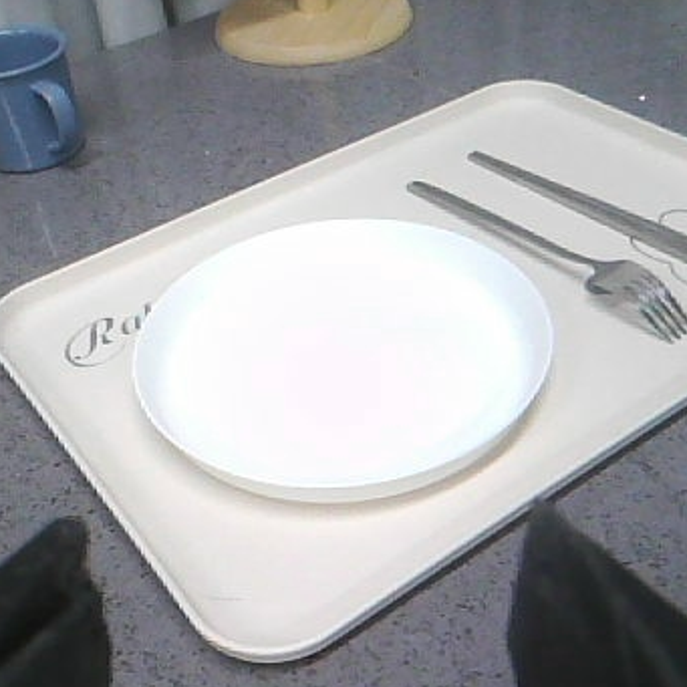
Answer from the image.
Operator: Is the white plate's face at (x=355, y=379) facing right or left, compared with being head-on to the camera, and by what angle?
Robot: Left by 7 degrees.
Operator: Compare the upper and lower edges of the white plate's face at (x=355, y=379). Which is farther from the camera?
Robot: Upper.
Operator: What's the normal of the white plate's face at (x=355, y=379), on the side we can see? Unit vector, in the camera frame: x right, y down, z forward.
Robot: (-0.09, -0.76, -0.64)
